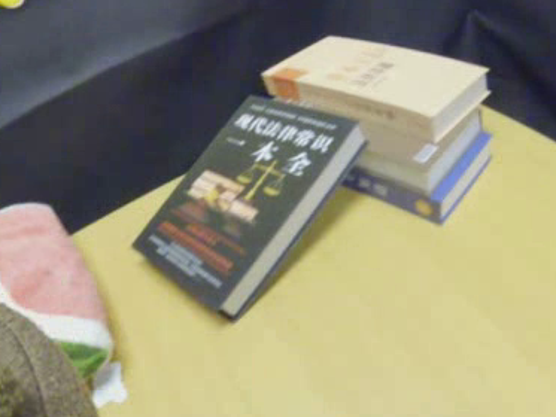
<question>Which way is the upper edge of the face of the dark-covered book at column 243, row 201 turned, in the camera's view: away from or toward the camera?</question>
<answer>away from the camera</answer>
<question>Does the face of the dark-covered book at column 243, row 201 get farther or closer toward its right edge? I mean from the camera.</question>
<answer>closer</answer>
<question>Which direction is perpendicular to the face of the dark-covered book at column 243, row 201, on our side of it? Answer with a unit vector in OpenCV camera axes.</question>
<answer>x=-0.42, y=-0.48, z=-0.77</answer>
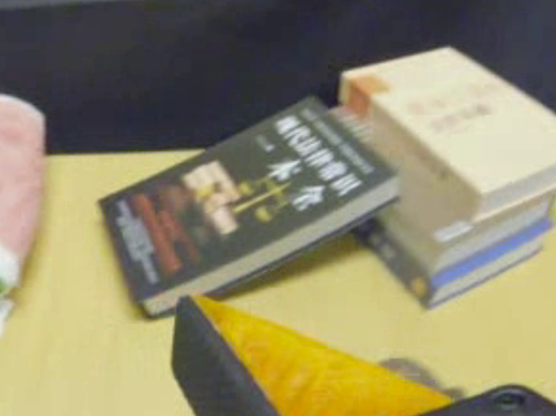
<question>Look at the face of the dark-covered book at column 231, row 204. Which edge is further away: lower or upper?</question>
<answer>the upper edge</answer>
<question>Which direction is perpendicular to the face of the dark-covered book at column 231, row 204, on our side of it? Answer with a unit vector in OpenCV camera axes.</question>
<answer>x=-0.24, y=-0.58, z=-0.78</answer>
